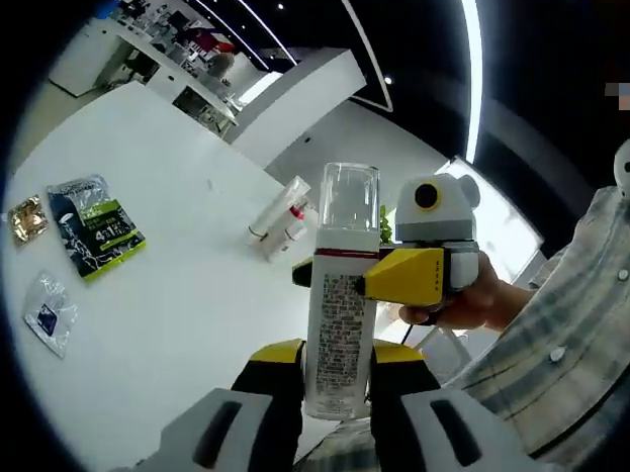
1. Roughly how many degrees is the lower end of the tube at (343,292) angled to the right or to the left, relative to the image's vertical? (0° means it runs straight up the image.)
To the left by 5°
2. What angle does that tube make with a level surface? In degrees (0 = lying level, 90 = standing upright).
43°
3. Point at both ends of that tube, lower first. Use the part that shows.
(330,419) and (352,163)
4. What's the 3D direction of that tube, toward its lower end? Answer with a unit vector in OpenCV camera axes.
x=-0.10, y=0.98, z=-0.17
